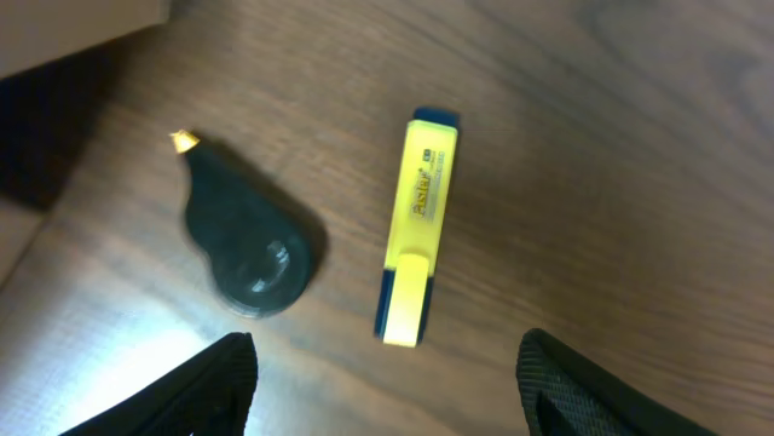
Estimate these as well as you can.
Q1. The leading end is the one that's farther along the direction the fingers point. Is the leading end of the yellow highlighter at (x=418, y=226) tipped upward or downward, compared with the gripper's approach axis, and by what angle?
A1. Up by 58°

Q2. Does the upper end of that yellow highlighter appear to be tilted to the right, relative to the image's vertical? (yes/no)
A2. Yes

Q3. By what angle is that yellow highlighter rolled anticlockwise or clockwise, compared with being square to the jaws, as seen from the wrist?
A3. Clockwise by 12°

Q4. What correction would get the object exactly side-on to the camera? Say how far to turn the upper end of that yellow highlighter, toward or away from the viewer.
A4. Turn it toward the viewer by 7°

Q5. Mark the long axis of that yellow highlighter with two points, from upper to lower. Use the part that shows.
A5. (x=438, y=109) and (x=397, y=344)

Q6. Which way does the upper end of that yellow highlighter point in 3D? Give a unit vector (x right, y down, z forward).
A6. [0.18, -0.98, 0.12]

